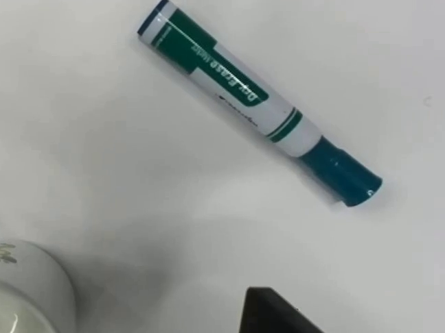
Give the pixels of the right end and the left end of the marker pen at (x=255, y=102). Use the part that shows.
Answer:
(x=369, y=197) and (x=150, y=13)
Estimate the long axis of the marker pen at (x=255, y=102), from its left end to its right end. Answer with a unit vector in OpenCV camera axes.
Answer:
x=0.72, y=0.64, z=0.27
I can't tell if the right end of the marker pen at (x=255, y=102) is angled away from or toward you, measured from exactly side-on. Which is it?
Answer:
Away
